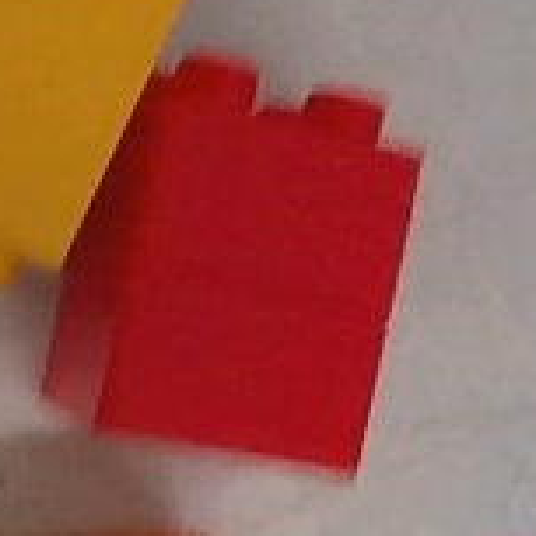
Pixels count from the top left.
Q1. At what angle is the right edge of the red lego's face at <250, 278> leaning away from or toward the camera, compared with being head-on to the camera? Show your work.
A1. Normal (right, down, forward): [0.35, 0.02, -0.94]
Result: Away by 20°.

